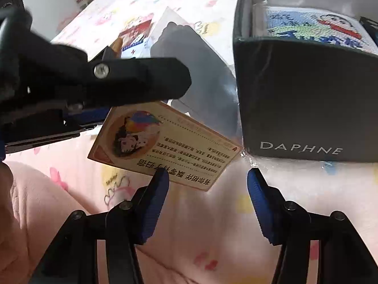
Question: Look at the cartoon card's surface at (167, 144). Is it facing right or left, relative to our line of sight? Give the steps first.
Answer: Normal (right, down, forward): (0.33, 0.57, -0.75)
Result: Right.

